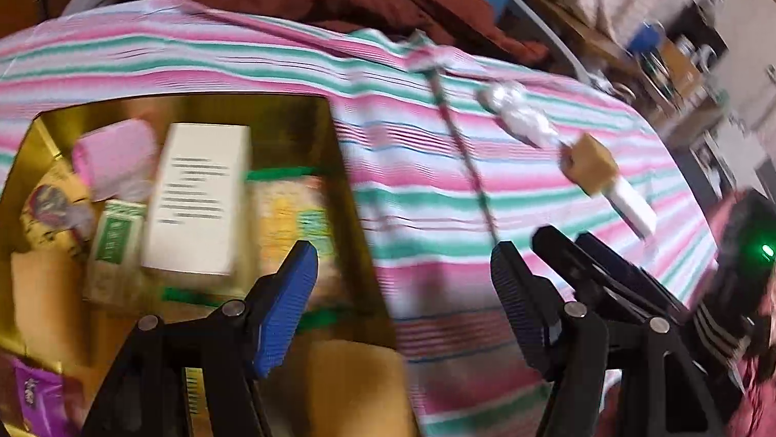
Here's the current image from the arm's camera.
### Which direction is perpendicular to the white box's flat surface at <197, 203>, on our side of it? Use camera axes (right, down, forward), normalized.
[0.31, -0.44, -0.84]

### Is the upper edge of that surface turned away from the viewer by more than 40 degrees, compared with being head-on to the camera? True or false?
false

